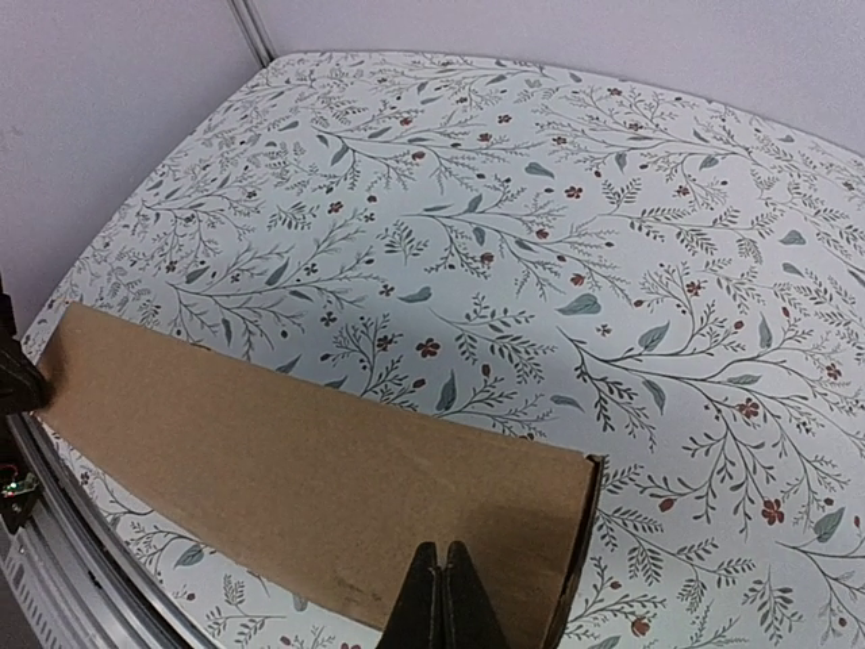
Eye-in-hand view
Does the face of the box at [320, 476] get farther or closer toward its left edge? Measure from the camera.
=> Farther.
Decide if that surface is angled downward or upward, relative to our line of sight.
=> Upward.
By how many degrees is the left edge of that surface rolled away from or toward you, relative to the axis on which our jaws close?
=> 9° away from me.
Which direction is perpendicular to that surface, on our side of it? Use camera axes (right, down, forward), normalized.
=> (-0.18, -0.55, -0.82)
